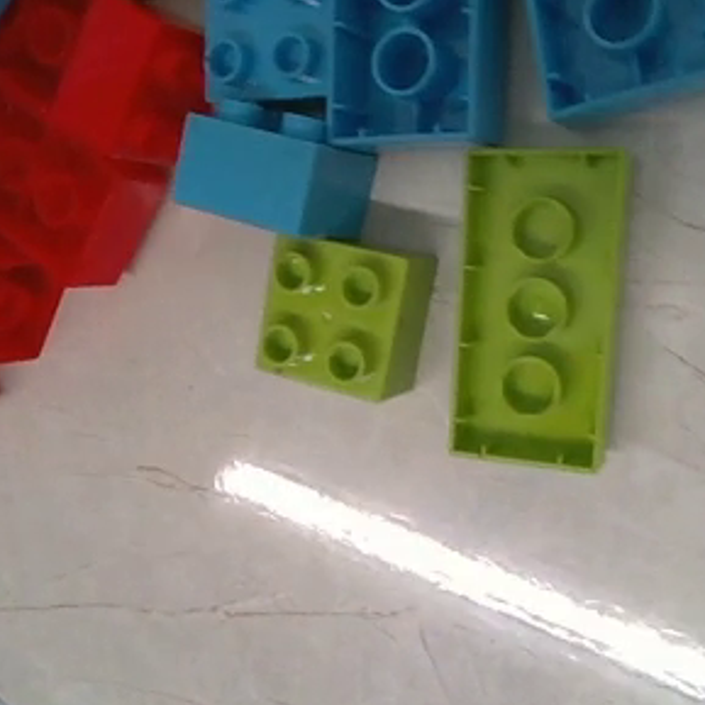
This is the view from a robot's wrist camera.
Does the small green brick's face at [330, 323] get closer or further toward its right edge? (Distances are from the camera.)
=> Closer.
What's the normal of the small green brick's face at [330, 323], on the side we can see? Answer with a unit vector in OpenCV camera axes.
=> x=-0.40, y=0.08, z=-0.91
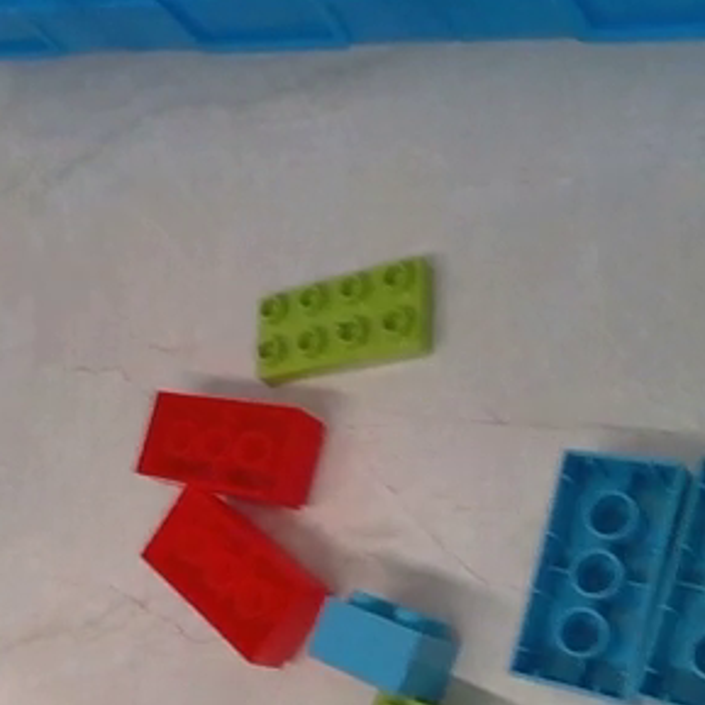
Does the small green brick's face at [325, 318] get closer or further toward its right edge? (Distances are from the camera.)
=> Closer.
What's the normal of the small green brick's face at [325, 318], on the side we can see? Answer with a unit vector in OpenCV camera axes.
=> x=-0.47, y=-0.32, z=-0.82
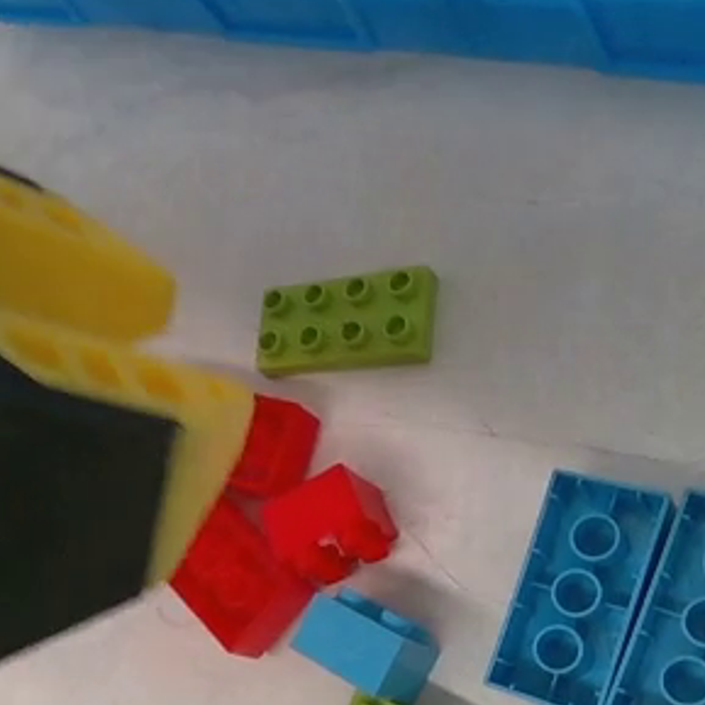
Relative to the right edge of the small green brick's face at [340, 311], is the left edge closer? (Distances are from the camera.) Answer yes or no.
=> No.
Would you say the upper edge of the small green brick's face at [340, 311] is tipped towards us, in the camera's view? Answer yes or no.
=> No.
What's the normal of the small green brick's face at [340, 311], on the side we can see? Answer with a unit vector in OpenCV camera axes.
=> x=-0.41, y=-0.38, z=-0.83
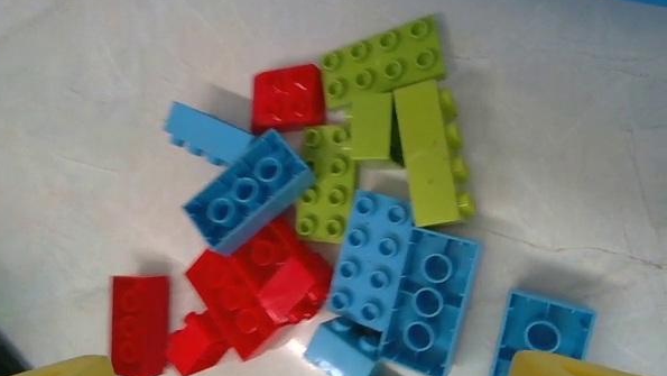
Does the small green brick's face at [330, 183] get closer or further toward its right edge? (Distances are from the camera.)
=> Closer.
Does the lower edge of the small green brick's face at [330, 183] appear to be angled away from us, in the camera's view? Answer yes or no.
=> No.
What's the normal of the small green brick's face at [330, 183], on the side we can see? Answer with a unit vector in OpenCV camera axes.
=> x=-0.34, y=-0.13, z=-0.93
